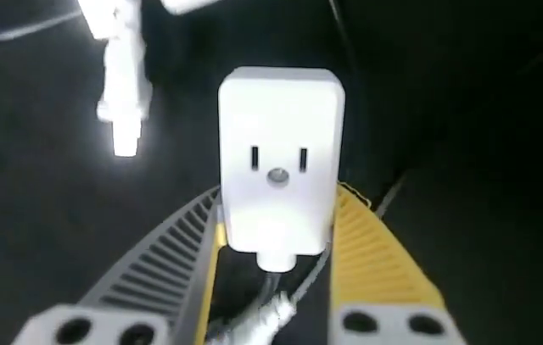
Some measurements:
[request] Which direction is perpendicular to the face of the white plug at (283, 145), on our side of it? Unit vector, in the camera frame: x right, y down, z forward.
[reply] [-0.05, 0.44, -0.90]
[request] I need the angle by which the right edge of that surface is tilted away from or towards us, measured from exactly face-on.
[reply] Towards us by 1°.
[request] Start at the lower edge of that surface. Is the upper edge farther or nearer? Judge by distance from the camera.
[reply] Nearer.
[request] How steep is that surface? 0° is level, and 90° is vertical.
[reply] 7°.
